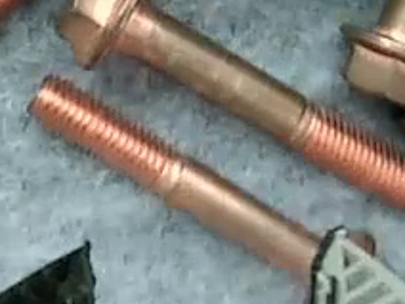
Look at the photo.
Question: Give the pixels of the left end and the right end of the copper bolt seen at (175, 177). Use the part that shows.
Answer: (36, 92) and (317, 265)

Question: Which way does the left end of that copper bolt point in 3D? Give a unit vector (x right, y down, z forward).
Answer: (-0.85, -0.52, -0.10)

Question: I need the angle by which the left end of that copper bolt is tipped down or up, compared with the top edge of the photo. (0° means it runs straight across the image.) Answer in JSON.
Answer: {"direction": "up", "degrees": 32}

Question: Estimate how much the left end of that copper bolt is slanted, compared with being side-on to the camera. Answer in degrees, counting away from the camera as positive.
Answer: -5

